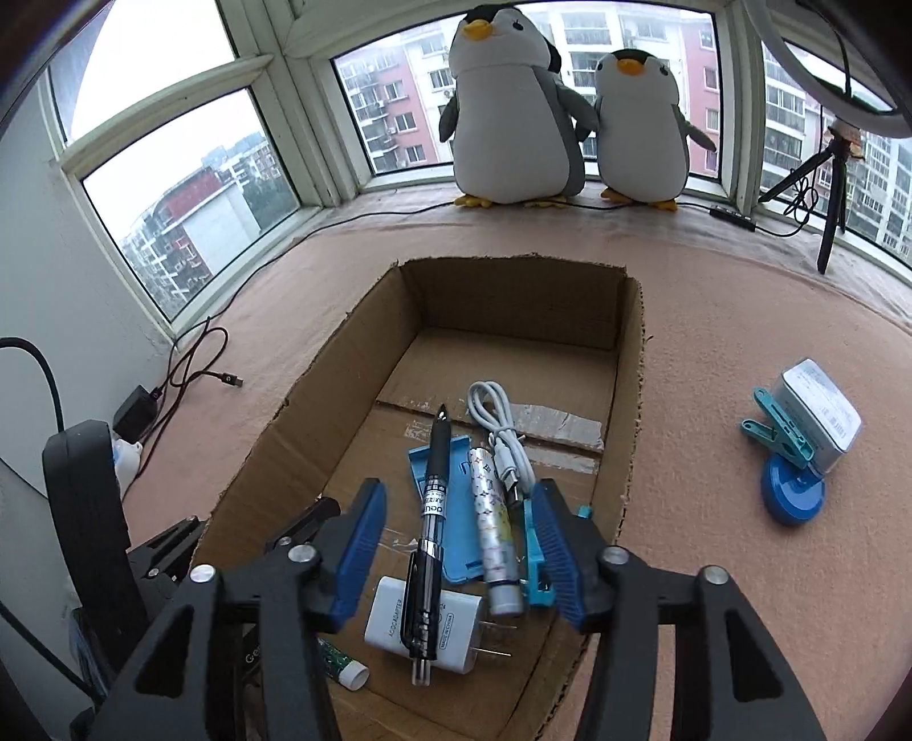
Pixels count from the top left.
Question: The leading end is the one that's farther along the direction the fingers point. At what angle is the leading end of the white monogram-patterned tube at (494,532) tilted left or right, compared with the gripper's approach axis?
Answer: Left by 8°

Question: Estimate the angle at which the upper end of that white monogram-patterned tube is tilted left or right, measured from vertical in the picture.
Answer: Left by 10°

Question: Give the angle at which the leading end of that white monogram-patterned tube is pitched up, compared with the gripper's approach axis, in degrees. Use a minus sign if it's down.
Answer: 33

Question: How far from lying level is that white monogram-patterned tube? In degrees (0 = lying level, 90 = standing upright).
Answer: 2°

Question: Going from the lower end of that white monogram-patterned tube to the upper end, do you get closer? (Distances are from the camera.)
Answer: No

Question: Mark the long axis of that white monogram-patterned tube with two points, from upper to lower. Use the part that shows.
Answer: (478,447) and (509,616)

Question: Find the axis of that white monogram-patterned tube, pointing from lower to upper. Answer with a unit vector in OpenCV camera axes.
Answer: [-0.11, -0.69, 0.72]

